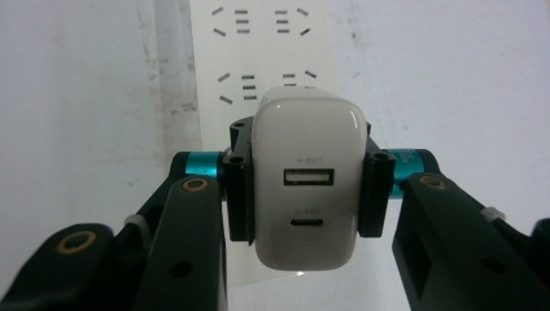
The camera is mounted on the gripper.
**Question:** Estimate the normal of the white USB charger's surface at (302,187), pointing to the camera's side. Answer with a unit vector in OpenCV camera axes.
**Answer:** (0.01, 0.26, -0.97)

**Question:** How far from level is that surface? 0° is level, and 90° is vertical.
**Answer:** 24 degrees.

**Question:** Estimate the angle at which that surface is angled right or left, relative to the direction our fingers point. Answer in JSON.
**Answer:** {"direction": "none", "degrees": 0}

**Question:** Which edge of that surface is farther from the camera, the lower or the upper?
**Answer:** The lower edge.

